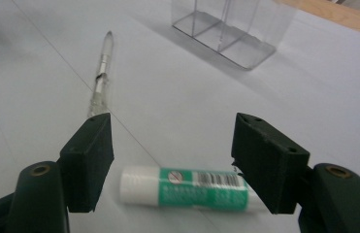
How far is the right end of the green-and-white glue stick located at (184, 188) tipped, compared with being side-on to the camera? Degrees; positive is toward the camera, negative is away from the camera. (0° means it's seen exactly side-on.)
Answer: -3
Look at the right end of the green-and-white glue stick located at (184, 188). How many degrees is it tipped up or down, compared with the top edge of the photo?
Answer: Down by 3 degrees
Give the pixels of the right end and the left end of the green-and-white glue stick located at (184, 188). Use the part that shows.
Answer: (255, 192) and (119, 185)
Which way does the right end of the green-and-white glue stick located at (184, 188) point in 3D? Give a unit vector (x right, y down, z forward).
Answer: [1.00, 0.02, 0.03]
